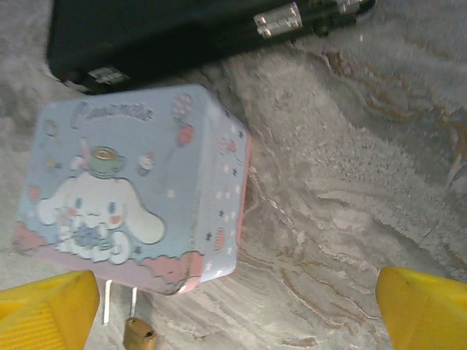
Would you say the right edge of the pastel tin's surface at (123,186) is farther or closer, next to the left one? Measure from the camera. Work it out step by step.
Normal (right, down, forward): x=-0.42, y=-0.16, z=-0.89
Result: Closer.
